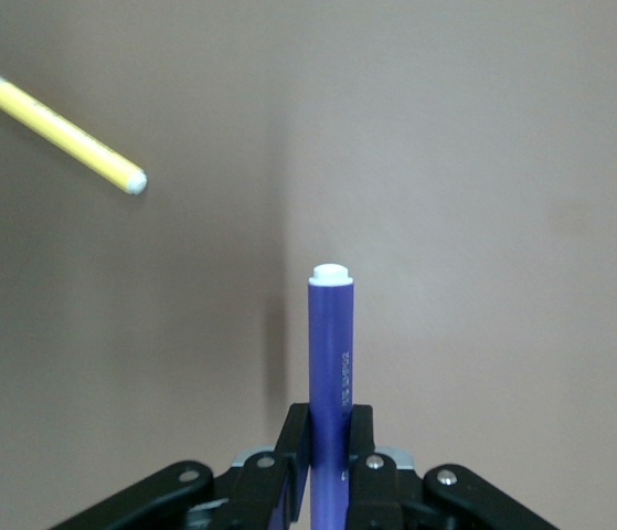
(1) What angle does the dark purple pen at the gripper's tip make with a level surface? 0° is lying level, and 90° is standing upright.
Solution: 0 degrees
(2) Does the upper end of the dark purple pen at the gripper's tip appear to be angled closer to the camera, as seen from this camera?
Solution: yep
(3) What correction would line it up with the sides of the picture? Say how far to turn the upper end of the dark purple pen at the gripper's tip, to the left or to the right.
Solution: 0 degrees
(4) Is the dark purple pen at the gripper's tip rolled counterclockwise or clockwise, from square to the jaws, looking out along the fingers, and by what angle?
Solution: CW by 2 degrees
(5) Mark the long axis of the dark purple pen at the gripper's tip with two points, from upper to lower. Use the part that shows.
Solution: (331, 264) and (328, 529)
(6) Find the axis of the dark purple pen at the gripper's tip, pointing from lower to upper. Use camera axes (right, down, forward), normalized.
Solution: [0.00, -1.00, -0.10]
